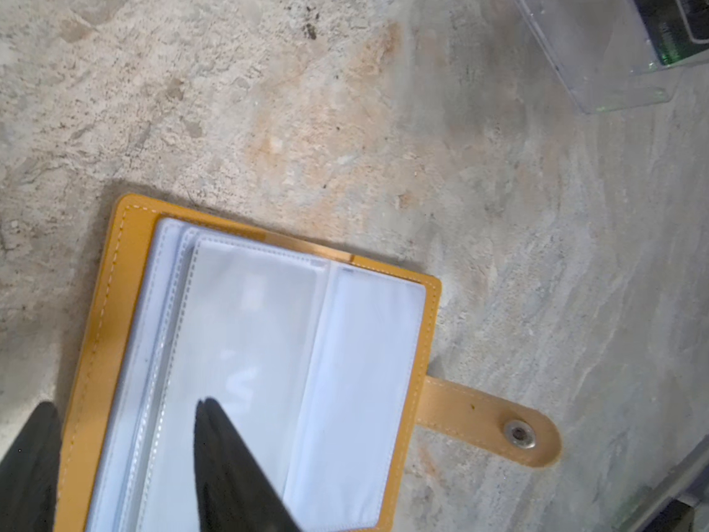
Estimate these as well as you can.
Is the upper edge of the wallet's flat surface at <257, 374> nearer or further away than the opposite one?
nearer
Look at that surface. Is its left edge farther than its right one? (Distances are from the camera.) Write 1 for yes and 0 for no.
0
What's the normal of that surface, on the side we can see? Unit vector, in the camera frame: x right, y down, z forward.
(0.77, 0.22, -0.60)
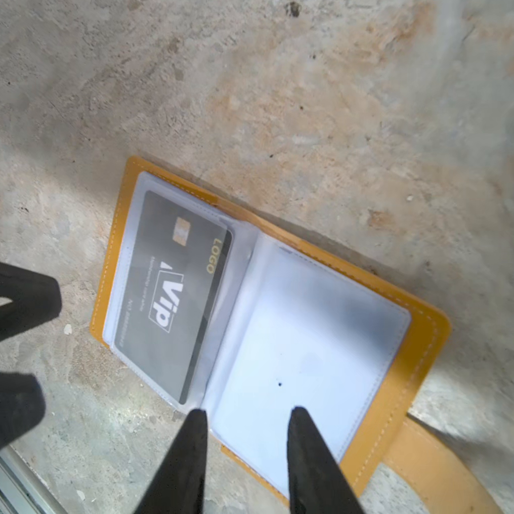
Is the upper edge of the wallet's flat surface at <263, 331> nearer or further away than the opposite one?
nearer
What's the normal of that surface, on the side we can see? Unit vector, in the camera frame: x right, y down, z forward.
(-0.44, 0.16, -0.89)
